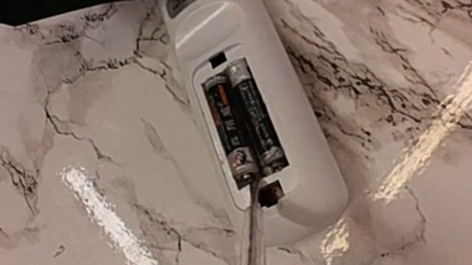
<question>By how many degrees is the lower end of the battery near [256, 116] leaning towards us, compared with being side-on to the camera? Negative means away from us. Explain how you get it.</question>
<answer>Ends: lower [277, 171]; upper [235, 61]
Axis, upper to lower (right, down, forward): x=0.32, y=0.89, z=-0.32
Result: 20</answer>
